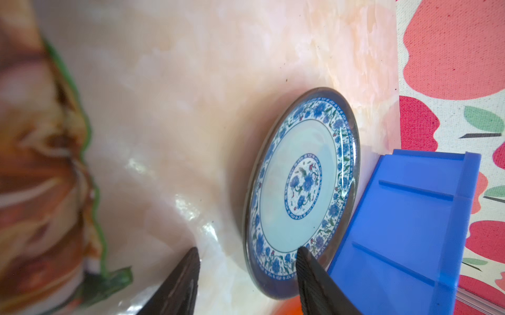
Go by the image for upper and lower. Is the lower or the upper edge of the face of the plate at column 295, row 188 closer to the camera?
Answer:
the upper edge
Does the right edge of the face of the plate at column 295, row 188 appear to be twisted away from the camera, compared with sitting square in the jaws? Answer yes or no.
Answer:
yes
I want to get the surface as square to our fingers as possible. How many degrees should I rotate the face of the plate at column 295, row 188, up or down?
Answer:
turn it 15° down
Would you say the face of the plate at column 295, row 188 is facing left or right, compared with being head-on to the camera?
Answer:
right
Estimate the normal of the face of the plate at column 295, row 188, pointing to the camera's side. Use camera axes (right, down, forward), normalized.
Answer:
x=0.63, y=0.18, z=-0.75
